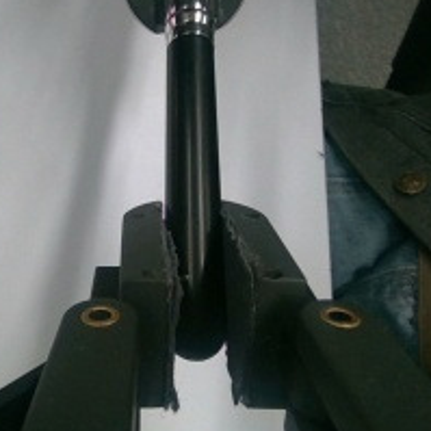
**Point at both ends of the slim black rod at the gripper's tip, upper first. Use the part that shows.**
(187,35) and (203,358)

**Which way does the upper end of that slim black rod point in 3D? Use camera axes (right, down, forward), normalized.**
(-0.06, -0.97, 0.23)

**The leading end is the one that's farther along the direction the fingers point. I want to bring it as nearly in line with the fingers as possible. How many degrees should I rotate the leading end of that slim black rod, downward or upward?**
turn it 58° down

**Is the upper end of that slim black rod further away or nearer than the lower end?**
further away

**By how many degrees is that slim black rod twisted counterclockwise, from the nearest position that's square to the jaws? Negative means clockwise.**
2

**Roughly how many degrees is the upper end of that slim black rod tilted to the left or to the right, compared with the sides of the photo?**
3° left

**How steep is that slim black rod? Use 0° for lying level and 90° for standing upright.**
10°

